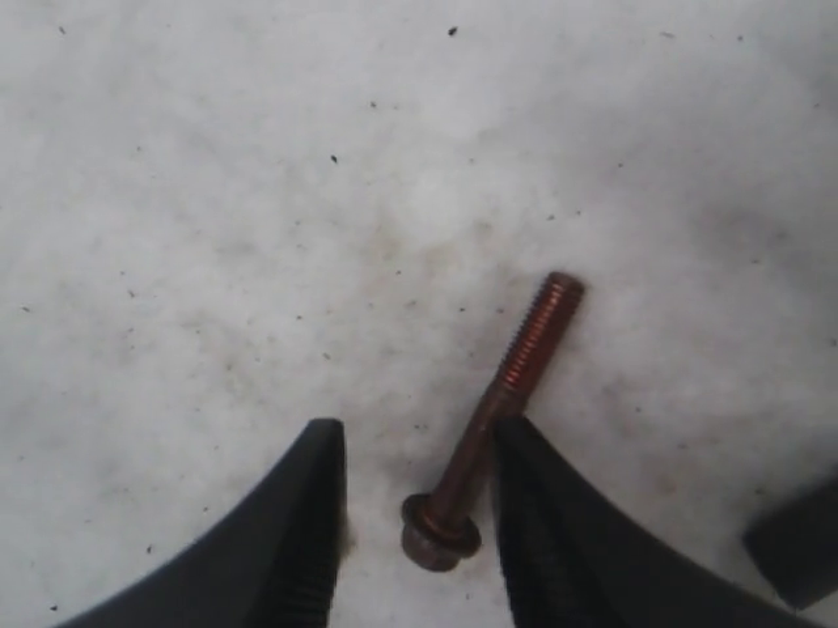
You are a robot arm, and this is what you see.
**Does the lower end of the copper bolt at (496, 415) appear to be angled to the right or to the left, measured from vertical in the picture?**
Left

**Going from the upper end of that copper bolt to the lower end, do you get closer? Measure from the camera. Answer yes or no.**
No

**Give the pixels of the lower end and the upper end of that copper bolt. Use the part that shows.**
(417, 564) and (570, 275)

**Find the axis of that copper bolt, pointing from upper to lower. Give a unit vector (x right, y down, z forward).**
(-0.42, 0.87, 0.25)

